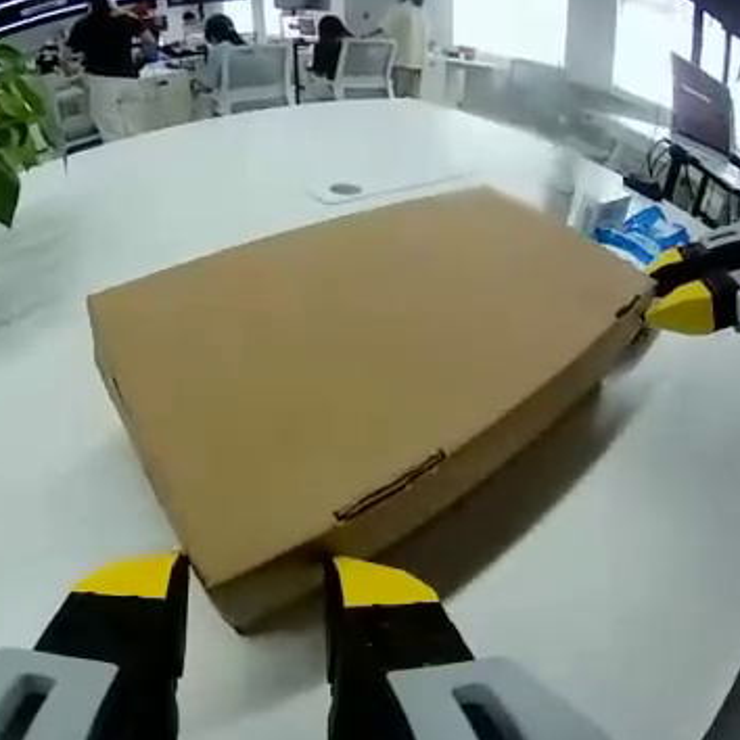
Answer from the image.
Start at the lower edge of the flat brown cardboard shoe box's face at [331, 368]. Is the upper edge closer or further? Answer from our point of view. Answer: Further.
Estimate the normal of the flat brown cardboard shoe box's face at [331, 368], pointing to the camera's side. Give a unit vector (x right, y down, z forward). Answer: (0.11, -0.71, -0.70)
